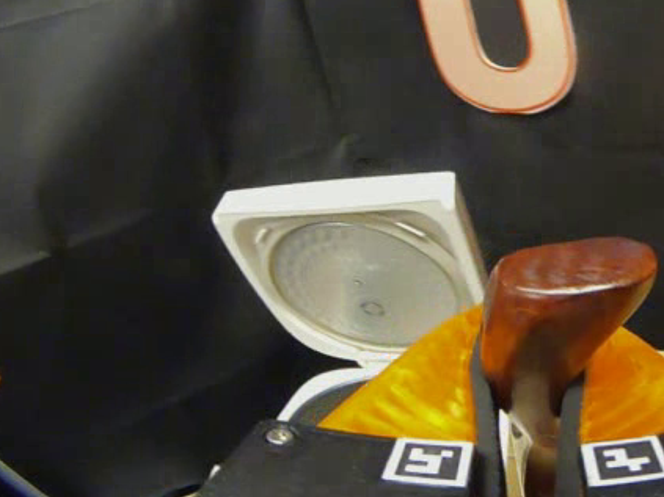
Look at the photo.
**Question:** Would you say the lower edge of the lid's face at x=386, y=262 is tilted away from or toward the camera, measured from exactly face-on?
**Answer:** Away

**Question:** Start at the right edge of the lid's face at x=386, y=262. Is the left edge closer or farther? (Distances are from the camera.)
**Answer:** Farther

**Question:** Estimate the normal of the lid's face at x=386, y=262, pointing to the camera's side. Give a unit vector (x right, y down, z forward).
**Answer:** (-0.39, 0.59, -0.70)

